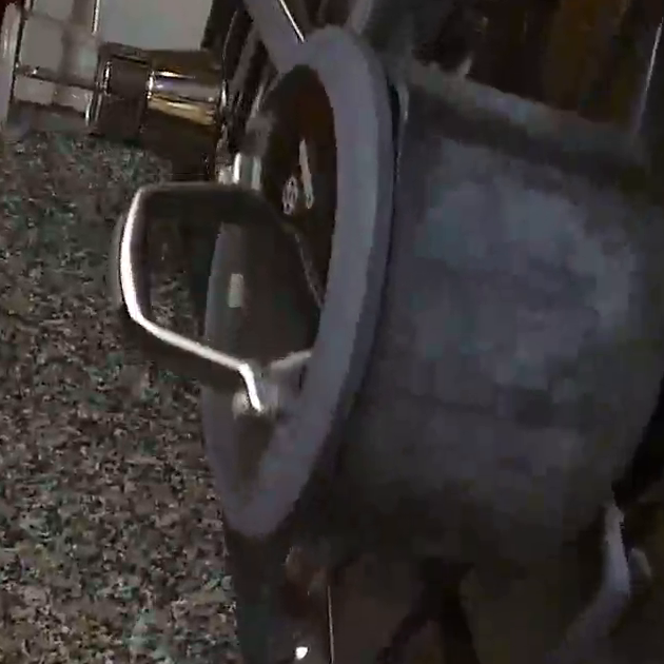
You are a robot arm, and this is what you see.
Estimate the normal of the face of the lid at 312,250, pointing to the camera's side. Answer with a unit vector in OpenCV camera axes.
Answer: [-0.91, -0.20, -0.36]
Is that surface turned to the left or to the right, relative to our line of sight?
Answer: left
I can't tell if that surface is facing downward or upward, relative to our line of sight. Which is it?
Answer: up
